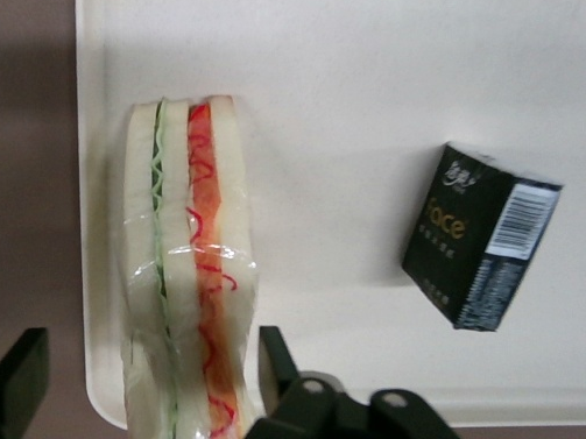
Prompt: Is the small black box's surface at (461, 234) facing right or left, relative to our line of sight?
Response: left

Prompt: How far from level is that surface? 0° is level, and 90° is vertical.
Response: 87 deg

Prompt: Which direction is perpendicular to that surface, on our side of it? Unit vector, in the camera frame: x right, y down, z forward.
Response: (-0.92, -0.13, -0.36)

